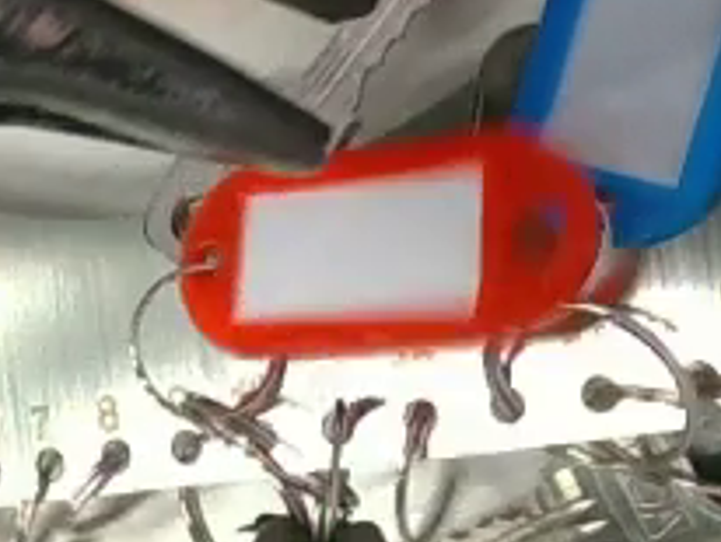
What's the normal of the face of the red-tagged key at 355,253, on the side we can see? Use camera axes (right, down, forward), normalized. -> x=-0.41, y=-0.12, z=-0.90
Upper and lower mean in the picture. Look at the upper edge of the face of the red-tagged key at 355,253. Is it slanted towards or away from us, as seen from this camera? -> Away.
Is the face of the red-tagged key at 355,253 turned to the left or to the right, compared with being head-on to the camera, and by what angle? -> 25 degrees left.
